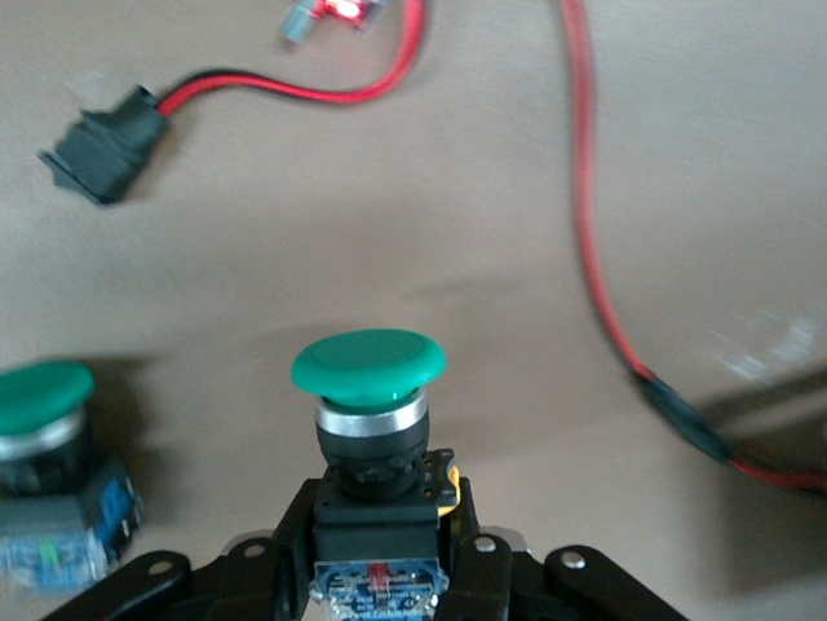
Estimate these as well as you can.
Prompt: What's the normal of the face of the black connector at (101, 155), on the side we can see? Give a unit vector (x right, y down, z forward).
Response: [0.09, 0.30, -0.95]

